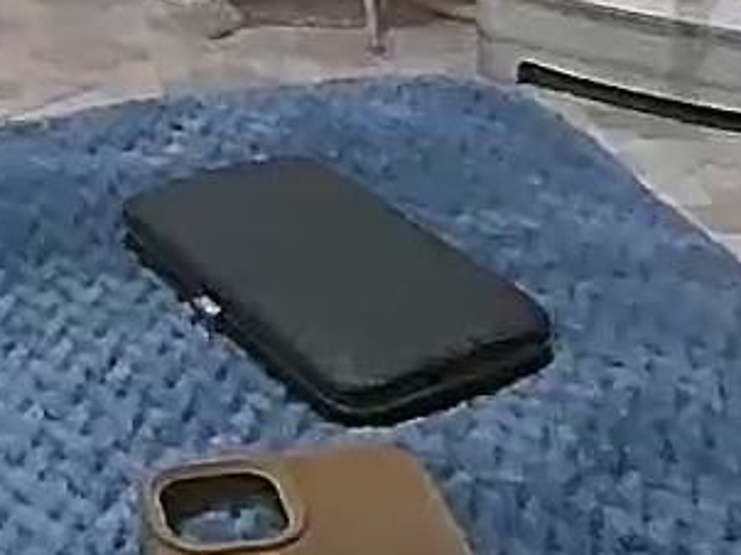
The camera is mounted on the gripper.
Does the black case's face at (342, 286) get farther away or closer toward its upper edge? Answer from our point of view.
Farther away

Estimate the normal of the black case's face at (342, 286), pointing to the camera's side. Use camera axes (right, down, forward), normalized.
x=0.02, y=-0.88, z=-0.48

